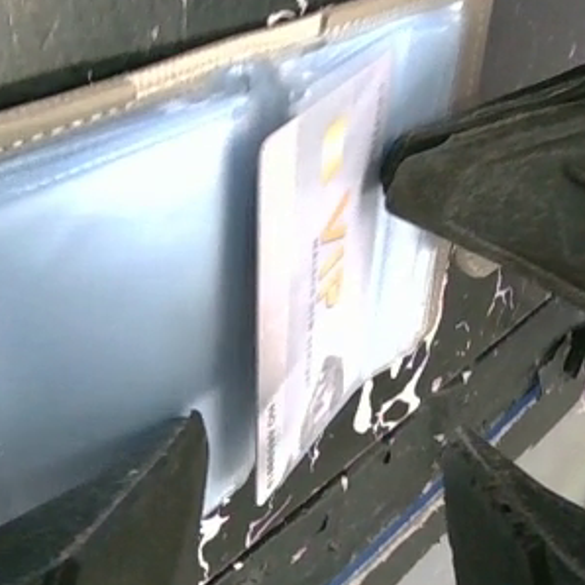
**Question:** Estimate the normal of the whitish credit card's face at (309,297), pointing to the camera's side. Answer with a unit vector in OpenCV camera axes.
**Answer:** (0.80, 0.38, -0.46)

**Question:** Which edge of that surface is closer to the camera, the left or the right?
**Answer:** The left edge

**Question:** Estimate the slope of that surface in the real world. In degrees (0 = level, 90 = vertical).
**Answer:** 7°

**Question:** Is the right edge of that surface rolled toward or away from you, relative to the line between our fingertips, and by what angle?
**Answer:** Away from me by 56°

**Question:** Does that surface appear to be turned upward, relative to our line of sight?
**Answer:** No

